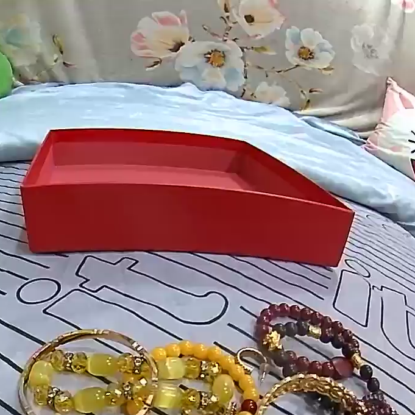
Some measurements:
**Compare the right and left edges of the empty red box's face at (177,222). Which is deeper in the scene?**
right

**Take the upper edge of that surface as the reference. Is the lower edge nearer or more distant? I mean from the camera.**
more distant

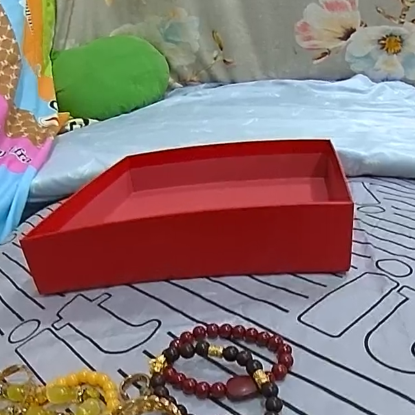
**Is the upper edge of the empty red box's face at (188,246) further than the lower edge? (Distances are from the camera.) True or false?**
false

